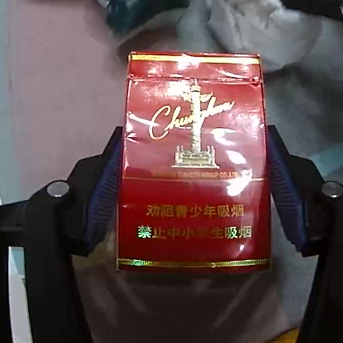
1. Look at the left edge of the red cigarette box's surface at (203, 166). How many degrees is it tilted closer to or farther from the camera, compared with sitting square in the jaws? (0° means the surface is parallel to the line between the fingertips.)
Closer to the camera by 3 deg.
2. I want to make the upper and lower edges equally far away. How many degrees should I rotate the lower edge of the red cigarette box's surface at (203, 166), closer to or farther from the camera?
Turn it farther from the camera by 7 deg.
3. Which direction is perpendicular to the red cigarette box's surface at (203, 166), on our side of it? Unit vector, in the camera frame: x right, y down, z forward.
(-0.01, -0.10, -0.99)
